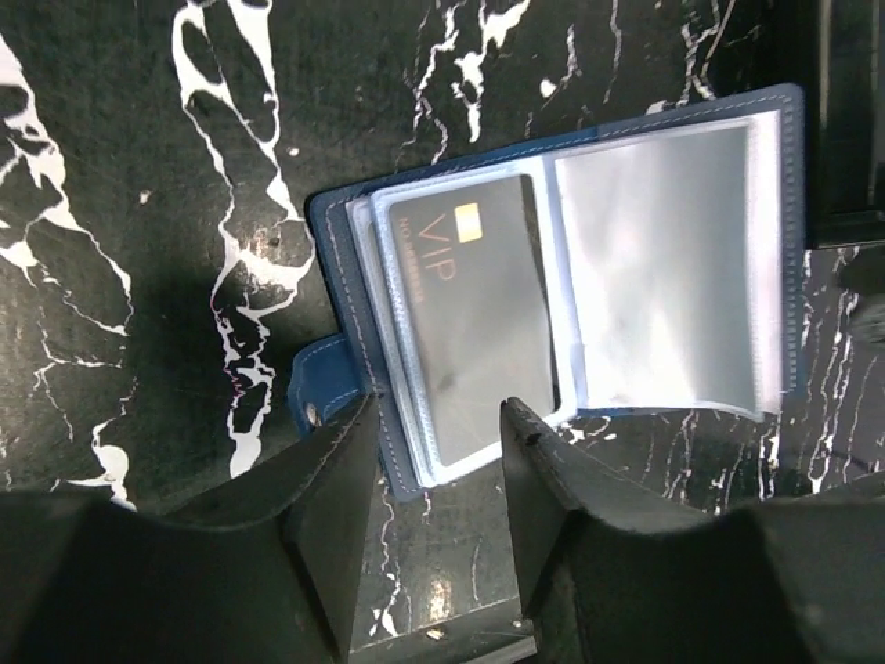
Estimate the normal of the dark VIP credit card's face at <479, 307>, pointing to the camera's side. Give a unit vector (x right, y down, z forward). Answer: x=0.50, y=0.18, z=-0.85
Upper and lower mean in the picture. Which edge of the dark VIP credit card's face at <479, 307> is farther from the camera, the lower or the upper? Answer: lower
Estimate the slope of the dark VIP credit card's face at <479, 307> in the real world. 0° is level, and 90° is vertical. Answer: 0°
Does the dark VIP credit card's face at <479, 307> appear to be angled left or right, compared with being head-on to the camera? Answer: right
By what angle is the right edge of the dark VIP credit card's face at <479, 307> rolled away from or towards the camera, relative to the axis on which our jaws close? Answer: away by 30°
